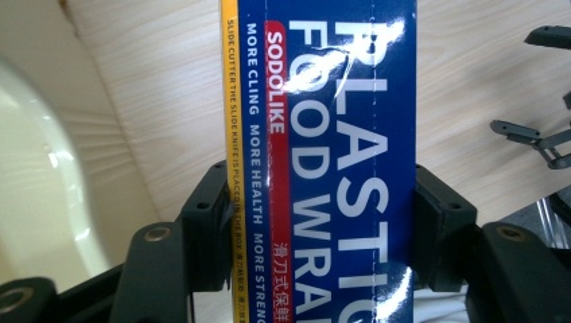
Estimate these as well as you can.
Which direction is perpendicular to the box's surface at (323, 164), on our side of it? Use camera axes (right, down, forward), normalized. (0.06, 0.07, -1.00)
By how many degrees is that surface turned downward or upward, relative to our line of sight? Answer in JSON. {"direction": "down", "degrees": 5}
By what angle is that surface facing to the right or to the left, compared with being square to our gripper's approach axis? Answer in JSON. {"direction": "right", "degrees": 3}
